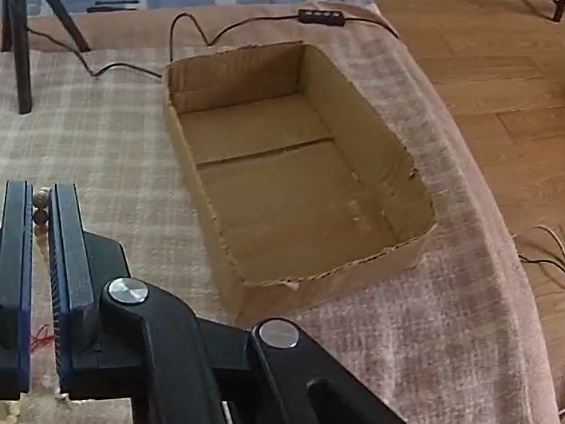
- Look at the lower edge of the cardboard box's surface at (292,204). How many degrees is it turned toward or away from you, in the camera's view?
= 41 degrees toward me
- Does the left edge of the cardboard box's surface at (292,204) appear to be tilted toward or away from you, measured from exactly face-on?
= toward me
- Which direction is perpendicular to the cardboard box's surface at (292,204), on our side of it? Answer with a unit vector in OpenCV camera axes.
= x=0.15, y=-0.64, z=-0.76
